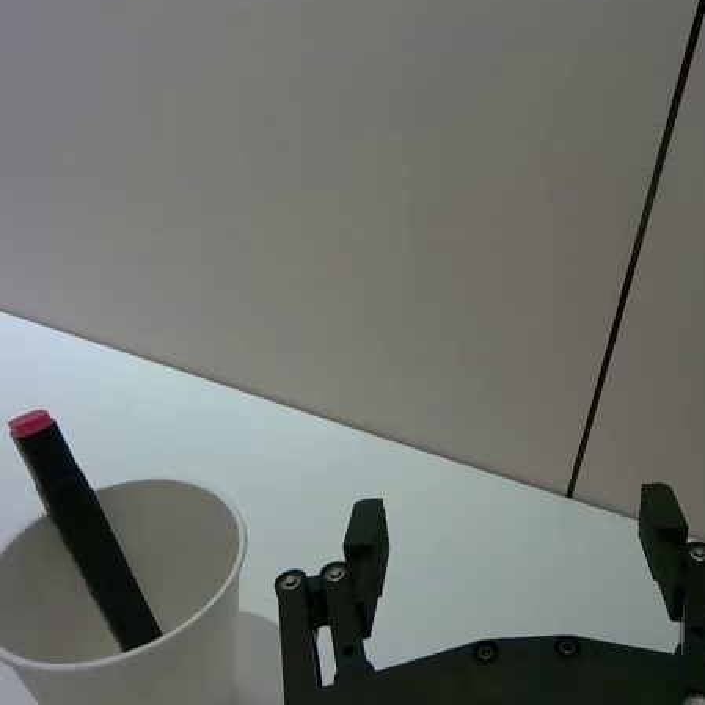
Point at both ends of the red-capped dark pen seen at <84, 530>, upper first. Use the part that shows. <27, 413> and <141, 648>
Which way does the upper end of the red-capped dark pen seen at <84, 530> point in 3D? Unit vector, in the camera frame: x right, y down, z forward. (-0.28, -0.92, -0.26)
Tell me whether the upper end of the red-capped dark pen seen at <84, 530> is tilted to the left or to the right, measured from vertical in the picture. to the left
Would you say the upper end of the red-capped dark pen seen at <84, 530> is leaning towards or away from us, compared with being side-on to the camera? towards us
